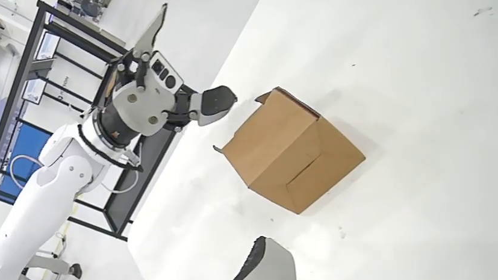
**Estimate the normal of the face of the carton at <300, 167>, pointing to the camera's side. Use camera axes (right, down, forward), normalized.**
(0.33, 0.40, -0.85)

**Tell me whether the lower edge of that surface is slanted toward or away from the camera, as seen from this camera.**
away

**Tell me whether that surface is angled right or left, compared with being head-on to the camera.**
right

